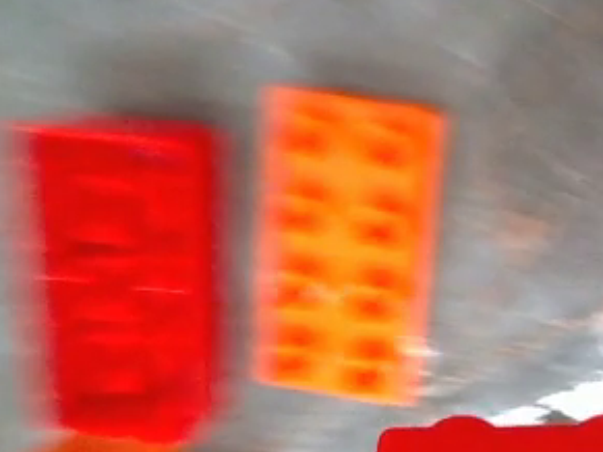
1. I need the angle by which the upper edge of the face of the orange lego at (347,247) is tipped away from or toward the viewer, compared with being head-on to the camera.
18° toward
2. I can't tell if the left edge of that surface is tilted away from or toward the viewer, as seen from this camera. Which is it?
Away
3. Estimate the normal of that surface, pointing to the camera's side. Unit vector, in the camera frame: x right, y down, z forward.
(-0.37, 0.26, -0.89)
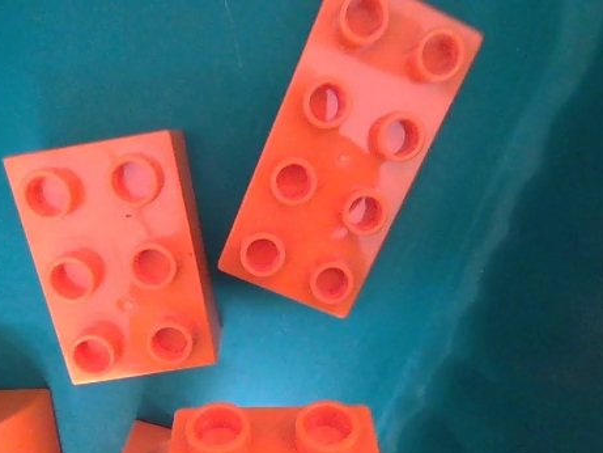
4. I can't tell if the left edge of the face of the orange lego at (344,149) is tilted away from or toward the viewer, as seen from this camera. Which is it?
Toward
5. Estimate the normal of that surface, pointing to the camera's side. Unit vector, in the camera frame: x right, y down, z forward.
(0.09, 0.15, -0.98)
